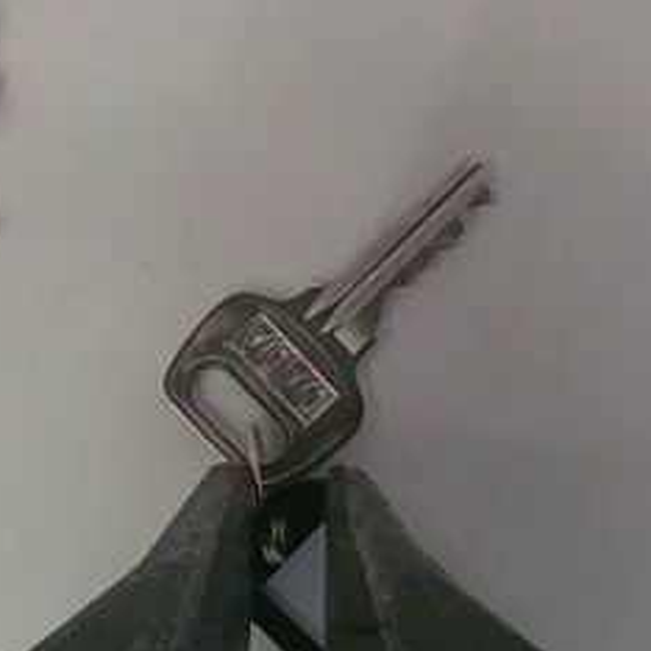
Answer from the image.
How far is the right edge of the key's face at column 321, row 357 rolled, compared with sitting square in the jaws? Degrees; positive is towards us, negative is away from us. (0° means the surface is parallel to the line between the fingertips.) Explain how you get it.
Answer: Normal (right, down, forward): x=0.05, y=-0.14, z=-0.99
Line between the fingertips: x=1.00, y=0.00, z=0.03
Result: -1
